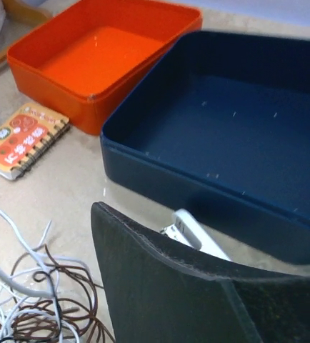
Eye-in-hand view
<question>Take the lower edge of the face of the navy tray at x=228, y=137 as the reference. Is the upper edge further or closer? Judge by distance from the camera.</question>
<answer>Further</answer>
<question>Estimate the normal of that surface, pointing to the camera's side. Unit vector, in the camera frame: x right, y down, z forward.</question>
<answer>(0.02, -0.60, -0.80)</answer>
